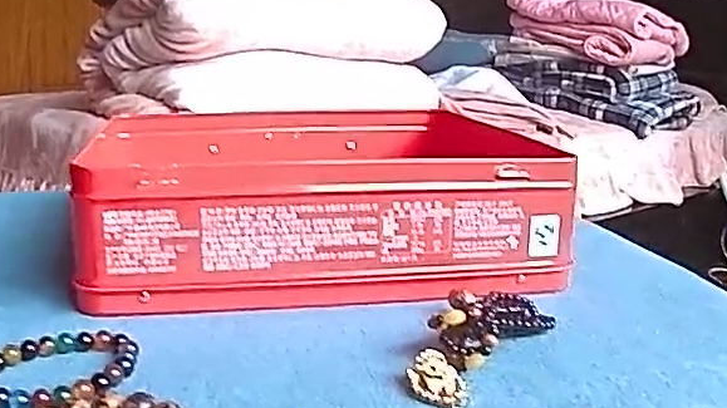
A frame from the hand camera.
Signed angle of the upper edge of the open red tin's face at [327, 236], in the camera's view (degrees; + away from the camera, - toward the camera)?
-14
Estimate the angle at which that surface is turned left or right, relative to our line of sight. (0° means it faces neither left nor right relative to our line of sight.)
Right by 10 degrees
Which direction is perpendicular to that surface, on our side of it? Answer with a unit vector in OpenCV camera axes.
(0.22, 0.20, -0.95)
